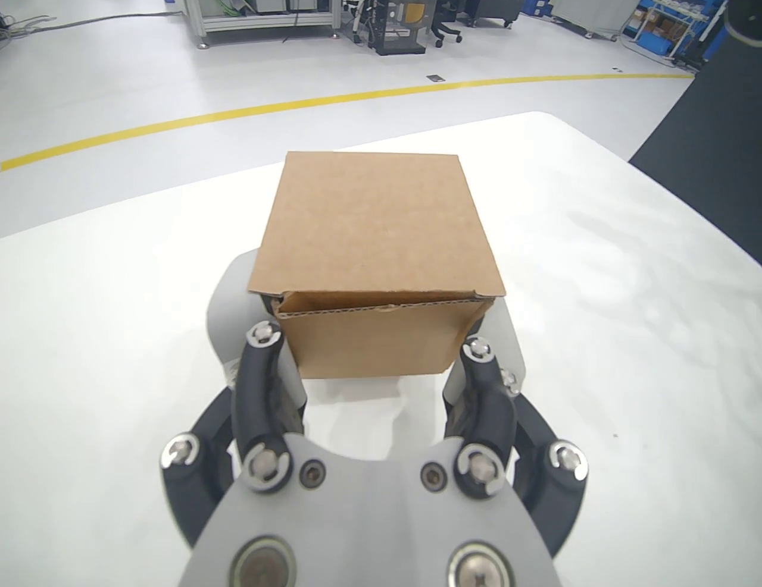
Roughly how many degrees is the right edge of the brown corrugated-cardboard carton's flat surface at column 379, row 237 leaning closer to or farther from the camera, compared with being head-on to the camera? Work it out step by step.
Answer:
Normal (right, down, forward): [0.08, -0.52, -0.85]
Result: 6 deg farther from the camera
